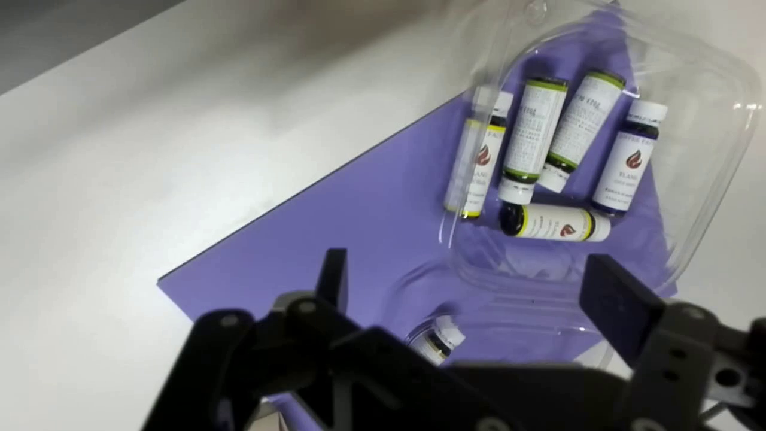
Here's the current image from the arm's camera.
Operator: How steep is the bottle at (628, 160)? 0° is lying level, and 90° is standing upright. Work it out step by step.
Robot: Ends: upper (650, 101); lower (608, 214)
Axis, lower to upper (right, down, forward): (0.20, -0.94, -0.29)
Up: (0.28, 0.35, -0.89)
Result: 1°
